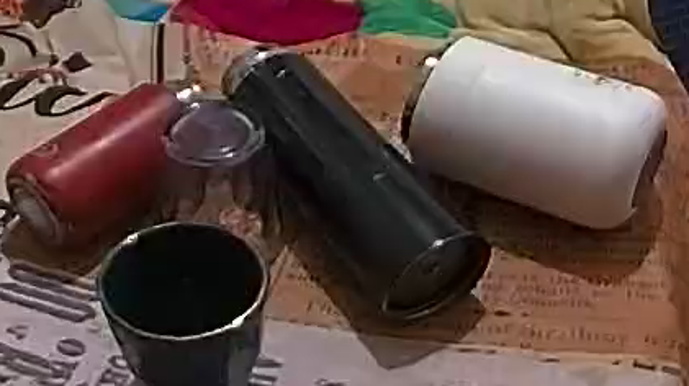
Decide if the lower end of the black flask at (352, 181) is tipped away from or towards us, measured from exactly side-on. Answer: Towards
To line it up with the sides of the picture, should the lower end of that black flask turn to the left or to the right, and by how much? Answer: Turn it 36 degrees left
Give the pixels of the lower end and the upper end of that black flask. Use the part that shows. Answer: (447, 309) and (260, 49)
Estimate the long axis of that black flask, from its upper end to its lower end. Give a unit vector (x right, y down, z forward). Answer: [0.44, 0.67, -0.60]
